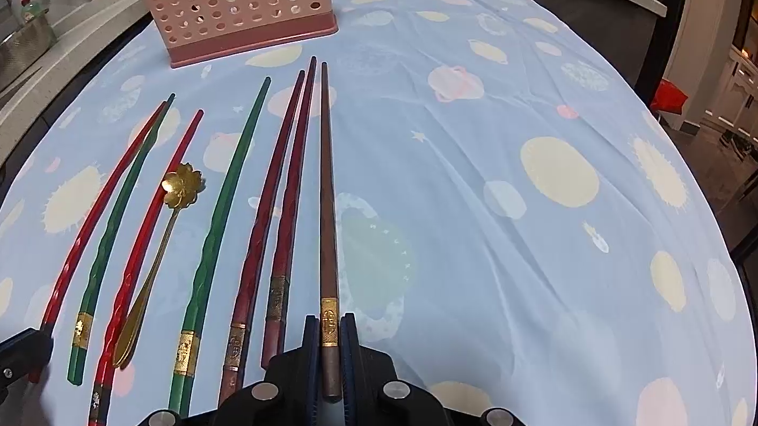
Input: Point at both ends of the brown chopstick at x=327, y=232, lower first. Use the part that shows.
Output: x=331, y=403 and x=324, y=62
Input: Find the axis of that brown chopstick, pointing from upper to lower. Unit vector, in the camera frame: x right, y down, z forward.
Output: [0.11, 0.78, -0.62]
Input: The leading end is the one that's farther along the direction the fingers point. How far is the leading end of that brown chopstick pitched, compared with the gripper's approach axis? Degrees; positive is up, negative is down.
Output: 42
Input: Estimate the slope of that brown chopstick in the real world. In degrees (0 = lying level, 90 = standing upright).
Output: 2 deg
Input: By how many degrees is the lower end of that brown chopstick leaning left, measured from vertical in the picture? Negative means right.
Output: -1
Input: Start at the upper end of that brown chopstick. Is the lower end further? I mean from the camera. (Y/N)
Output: N
